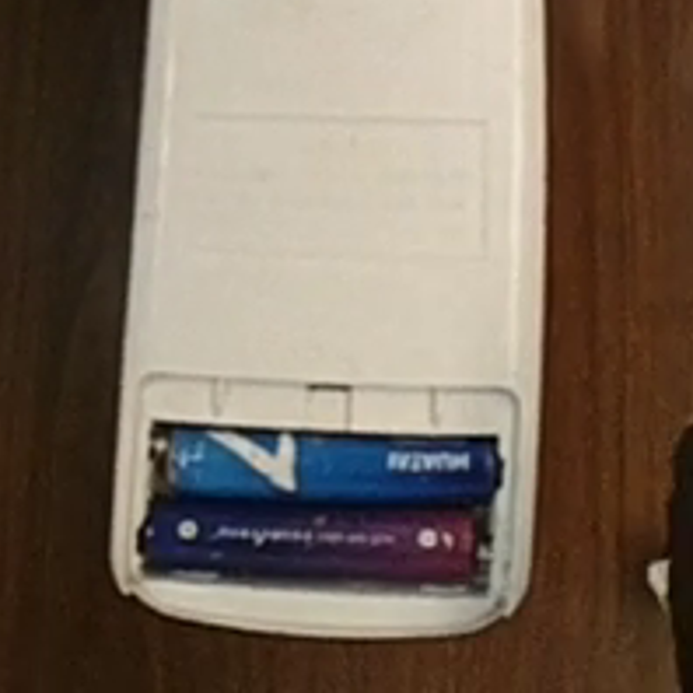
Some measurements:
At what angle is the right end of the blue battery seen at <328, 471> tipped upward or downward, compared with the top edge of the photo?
Down by 2°.
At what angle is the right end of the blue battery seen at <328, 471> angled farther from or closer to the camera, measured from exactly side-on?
Closer by 7°.
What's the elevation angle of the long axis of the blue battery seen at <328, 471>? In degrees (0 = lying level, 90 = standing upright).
8°.
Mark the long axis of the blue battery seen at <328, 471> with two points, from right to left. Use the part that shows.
<502, 472> and <154, 461>
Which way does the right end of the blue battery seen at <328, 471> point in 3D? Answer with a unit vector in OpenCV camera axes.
(0.99, 0.02, -0.11)
